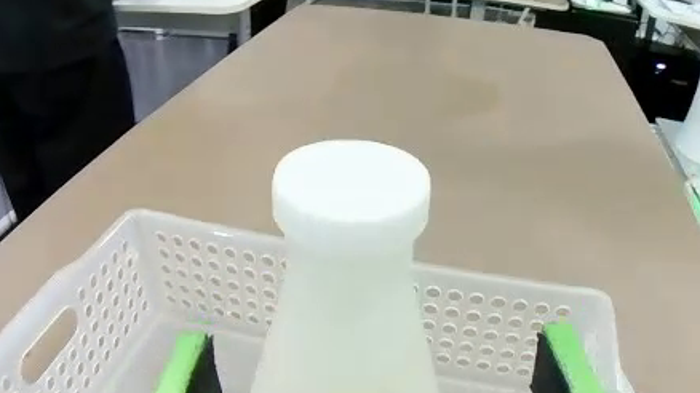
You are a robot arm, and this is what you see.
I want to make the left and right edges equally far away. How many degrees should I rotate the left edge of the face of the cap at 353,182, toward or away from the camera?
turn it 4° away from the camera
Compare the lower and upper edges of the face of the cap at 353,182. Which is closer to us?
lower
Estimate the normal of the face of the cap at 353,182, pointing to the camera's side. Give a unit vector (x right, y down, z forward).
x=0.03, y=-0.85, z=-0.53
